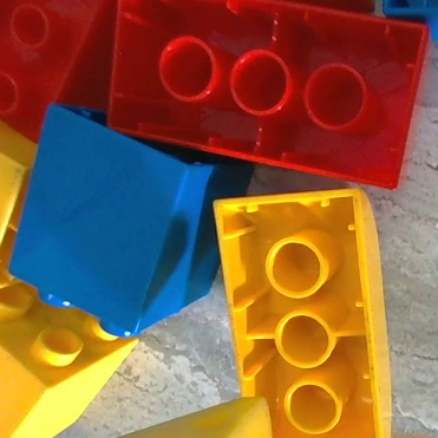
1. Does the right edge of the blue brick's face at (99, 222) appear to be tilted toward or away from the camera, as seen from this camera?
Toward the camera
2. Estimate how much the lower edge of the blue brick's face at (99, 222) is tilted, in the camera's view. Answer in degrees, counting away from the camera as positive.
7
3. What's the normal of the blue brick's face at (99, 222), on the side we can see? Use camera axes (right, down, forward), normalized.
(-0.40, 0.09, -0.91)
